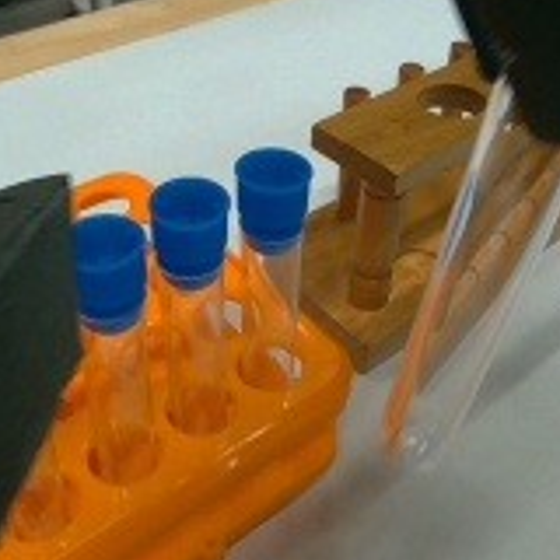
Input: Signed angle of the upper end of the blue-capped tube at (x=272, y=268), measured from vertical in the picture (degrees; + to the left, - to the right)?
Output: -2
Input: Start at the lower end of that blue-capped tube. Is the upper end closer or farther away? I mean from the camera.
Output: Closer.
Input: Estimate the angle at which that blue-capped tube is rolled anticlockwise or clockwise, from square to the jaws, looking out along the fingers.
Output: 0°.
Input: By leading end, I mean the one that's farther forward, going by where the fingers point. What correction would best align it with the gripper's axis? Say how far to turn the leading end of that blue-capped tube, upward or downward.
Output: Turn it 66° up.
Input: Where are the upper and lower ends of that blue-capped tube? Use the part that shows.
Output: (x=276, y=149) and (x=269, y=390)
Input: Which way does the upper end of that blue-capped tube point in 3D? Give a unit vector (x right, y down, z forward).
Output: (0.03, -0.67, -0.74)
